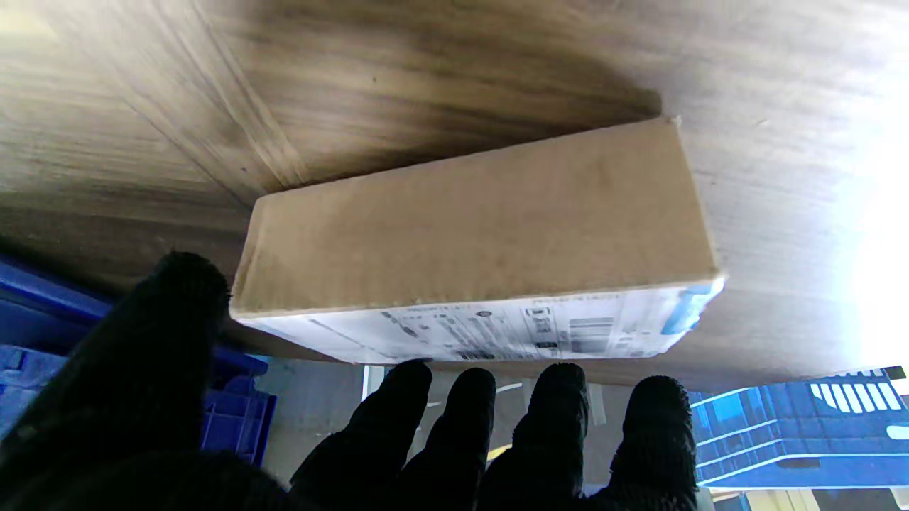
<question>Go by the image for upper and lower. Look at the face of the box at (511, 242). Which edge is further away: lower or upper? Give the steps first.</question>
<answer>Normal (right, down, forward): x=-0.30, y=-0.36, z=-0.88
Result: upper</answer>
